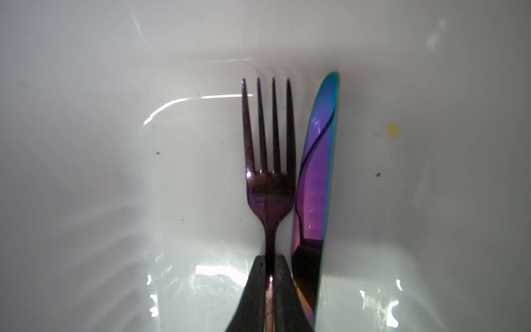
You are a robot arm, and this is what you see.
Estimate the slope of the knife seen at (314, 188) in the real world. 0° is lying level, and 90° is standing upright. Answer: 2 deg
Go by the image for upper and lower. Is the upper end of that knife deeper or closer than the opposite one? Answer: closer
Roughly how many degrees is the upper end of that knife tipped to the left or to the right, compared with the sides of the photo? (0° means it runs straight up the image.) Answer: 8 deg right
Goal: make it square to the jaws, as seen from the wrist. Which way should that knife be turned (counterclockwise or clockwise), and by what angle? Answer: turn it 6 deg CCW
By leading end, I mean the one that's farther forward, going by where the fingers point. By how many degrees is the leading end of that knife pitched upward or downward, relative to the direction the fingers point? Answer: 74 deg up
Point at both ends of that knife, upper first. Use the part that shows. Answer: (329, 72) and (296, 320)
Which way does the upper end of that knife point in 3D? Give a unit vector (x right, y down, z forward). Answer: x=0.09, y=-0.97, z=-0.21
